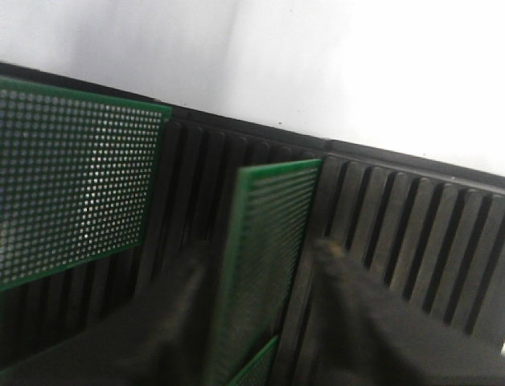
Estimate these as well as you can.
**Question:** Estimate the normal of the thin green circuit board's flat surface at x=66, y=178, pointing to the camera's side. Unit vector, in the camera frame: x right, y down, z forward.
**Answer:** [0.90, 0.26, -0.36]

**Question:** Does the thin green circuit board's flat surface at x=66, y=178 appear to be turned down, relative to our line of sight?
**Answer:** Yes.

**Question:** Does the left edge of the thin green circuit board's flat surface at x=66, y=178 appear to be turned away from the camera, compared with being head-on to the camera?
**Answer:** No.

